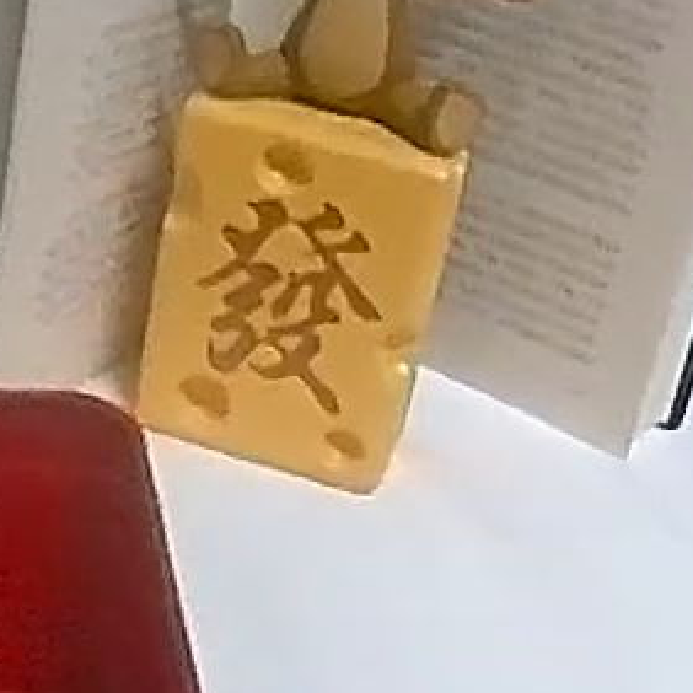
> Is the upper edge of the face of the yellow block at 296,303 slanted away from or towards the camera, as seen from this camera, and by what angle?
19° towards
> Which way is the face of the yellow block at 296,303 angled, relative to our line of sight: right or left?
left
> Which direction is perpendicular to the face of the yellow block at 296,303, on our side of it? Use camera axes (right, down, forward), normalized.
(-0.19, 0.34, -0.92)
